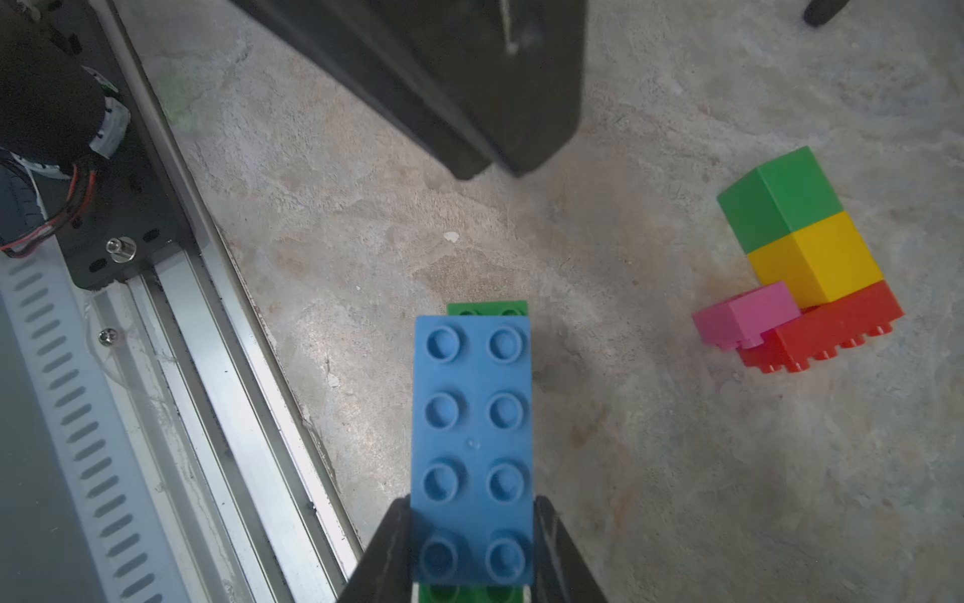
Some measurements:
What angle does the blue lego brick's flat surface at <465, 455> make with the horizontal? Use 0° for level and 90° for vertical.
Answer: 3 degrees
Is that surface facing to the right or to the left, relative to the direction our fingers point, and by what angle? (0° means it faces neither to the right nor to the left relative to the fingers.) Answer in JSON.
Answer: {"direction": "left", "degrees": 5}
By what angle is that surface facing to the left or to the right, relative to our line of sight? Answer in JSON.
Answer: {"direction": "left", "degrees": 5}
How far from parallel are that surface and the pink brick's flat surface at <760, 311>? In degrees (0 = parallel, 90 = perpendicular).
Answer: 1 degree
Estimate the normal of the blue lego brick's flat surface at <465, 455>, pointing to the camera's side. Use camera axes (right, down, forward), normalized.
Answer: x=-0.04, y=-0.21, z=-0.98
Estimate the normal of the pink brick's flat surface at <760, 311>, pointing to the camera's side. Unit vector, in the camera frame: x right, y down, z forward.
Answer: x=-0.02, y=-0.20, z=-0.98
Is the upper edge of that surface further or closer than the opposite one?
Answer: further
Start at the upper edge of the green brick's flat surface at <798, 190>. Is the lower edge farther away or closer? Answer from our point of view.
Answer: closer
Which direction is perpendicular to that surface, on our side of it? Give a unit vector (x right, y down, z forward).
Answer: x=-0.01, y=-0.21, z=-0.98
